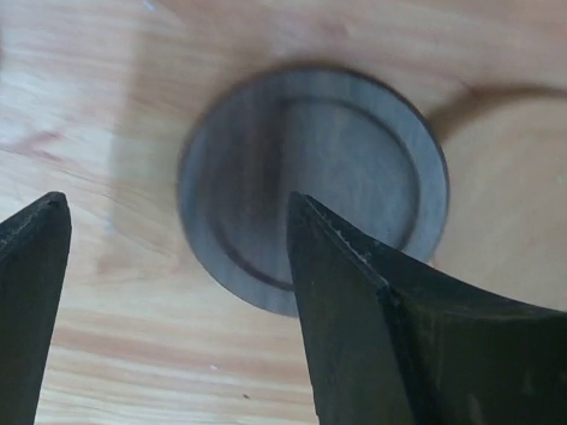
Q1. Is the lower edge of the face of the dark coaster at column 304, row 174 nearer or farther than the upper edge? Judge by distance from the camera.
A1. farther

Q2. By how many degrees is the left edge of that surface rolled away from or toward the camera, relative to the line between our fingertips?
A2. away from the camera by 1 degree

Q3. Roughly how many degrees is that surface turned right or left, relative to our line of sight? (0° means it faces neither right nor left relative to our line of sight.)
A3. right by 12 degrees

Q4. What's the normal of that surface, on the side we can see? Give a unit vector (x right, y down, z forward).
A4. [0.16, 0.35, -0.92]

